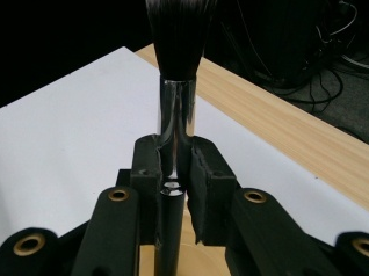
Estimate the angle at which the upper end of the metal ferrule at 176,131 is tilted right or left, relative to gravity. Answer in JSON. {"direction": "right", "degrees": 11}
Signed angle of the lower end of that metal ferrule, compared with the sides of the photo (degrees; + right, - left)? -3
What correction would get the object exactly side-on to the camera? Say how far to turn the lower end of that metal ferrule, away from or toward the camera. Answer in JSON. {"turn": "toward", "degrees": 20}
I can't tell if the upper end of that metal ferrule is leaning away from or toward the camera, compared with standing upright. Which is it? Away
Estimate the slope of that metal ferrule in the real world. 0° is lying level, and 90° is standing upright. 60°
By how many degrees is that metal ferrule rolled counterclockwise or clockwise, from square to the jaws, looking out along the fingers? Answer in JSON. {"direction": "none", "degrees": 0}
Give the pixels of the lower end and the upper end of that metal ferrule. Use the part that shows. 173,184 and 179,78
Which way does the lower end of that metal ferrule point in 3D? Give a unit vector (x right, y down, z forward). x=-0.06, y=0.94, z=0.35
